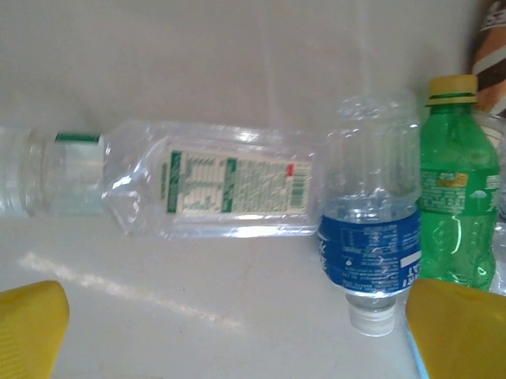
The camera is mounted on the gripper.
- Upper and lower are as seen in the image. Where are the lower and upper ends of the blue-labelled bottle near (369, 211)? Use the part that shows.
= (364, 334) and (373, 94)
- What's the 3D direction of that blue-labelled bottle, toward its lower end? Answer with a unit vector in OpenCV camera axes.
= (0.02, 0.98, 0.21)
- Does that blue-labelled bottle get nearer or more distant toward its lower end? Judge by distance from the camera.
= More distant.
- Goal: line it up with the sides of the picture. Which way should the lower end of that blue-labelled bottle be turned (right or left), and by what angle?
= Turn it right by 2 degrees.
